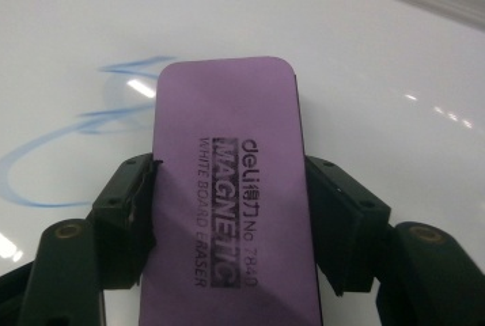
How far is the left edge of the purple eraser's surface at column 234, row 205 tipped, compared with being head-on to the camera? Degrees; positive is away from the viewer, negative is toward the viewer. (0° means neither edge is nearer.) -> -1
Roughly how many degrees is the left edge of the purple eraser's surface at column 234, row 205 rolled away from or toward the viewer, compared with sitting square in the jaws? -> 6 degrees away from the viewer
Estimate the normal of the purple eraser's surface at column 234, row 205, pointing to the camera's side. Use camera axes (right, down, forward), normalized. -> x=0.05, y=-0.26, z=-0.96
